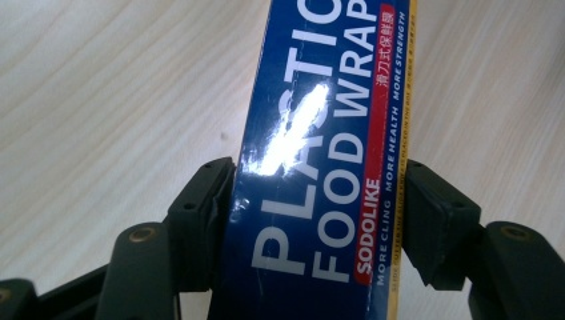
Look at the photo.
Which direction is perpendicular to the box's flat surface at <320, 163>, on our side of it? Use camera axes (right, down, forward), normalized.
(0.03, -0.19, -0.98)

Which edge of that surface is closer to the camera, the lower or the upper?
the lower edge

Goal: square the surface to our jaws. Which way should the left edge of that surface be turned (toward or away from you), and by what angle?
turn it away from me by 2°

